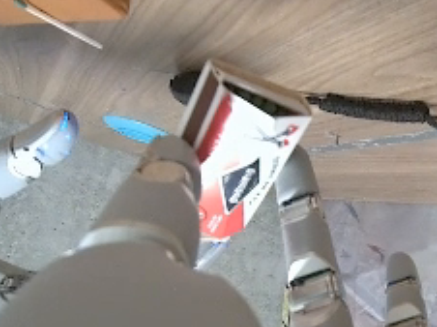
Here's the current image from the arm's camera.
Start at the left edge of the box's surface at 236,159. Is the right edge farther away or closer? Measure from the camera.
Farther away
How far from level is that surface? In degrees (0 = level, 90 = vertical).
43 deg
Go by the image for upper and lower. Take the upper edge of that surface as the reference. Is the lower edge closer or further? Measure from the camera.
Further
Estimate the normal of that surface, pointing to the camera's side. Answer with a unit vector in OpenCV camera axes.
(0.20, 0.70, -0.69)
